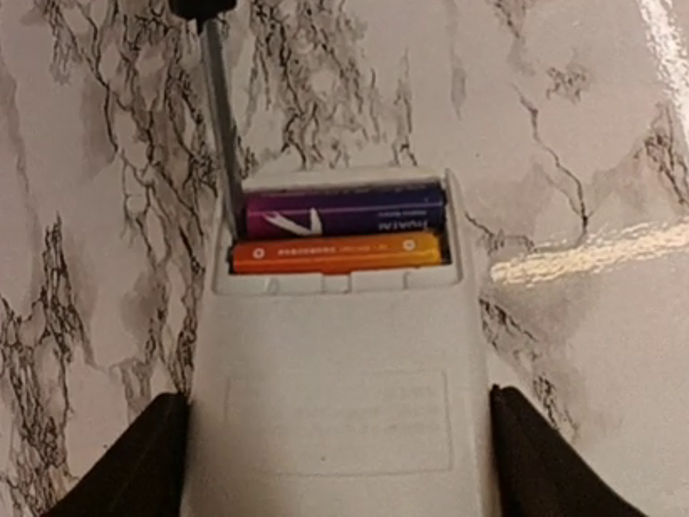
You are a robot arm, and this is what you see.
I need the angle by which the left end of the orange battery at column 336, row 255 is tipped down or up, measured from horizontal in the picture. 3° down
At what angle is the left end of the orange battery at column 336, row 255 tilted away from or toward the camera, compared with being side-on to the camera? 3° away from the camera
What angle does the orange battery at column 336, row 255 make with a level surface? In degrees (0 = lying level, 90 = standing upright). 14°
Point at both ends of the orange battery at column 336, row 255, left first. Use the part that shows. column 231, row 258 and column 440, row 249
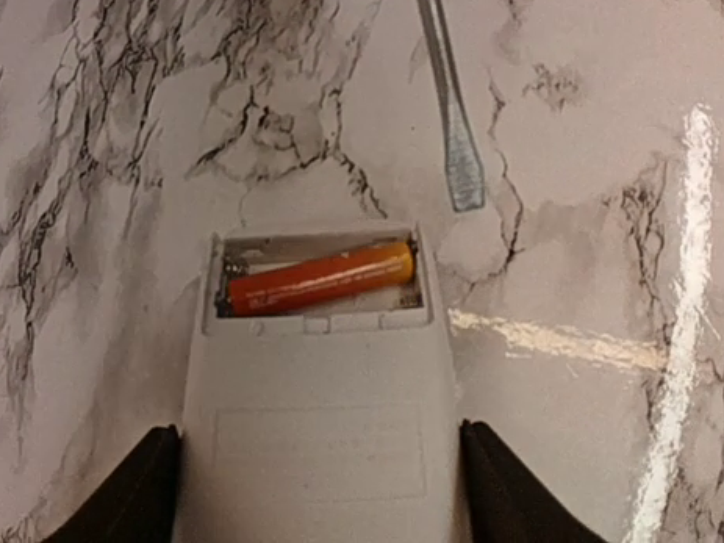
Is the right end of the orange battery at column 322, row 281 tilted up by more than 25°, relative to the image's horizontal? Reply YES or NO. NO
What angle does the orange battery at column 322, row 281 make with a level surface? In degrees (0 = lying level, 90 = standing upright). 19°
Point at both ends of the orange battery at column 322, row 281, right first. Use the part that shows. column 413, row 256 and column 230, row 303
